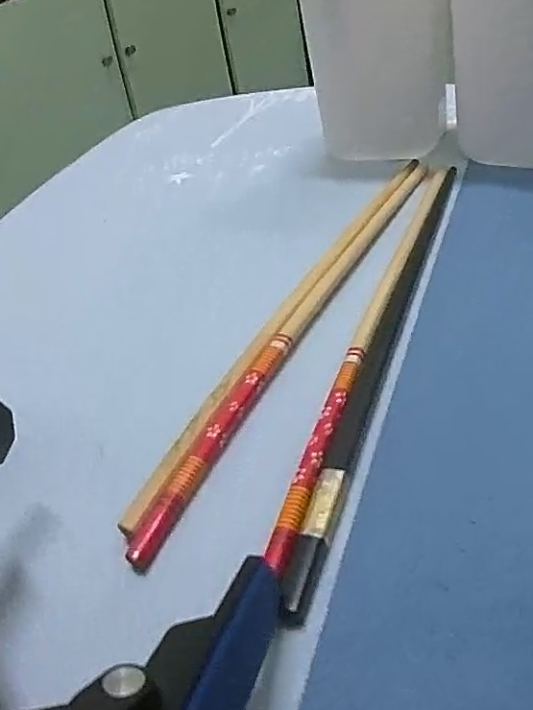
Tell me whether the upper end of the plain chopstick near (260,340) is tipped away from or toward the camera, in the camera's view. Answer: away from the camera
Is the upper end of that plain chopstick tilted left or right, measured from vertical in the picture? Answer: right
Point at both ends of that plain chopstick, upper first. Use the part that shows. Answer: (416,160) and (121,532)
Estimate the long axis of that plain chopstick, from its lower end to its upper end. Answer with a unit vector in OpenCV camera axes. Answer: x=0.48, y=-0.63, z=0.61
